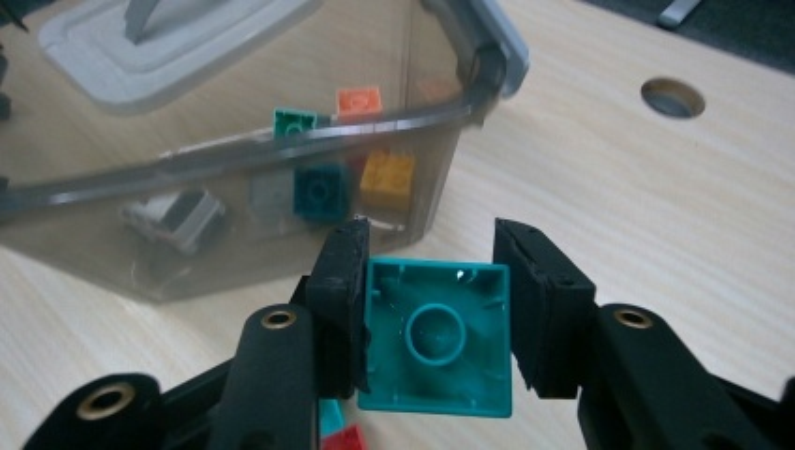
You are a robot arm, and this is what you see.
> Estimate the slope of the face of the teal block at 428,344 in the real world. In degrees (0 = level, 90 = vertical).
15 degrees
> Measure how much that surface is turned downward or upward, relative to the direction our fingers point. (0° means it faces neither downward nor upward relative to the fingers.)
up by 34 degrees
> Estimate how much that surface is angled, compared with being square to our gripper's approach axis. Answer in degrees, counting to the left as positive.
2
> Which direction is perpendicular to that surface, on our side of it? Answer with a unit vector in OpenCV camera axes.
x=-0.01, y=-0.27, z=-0.96
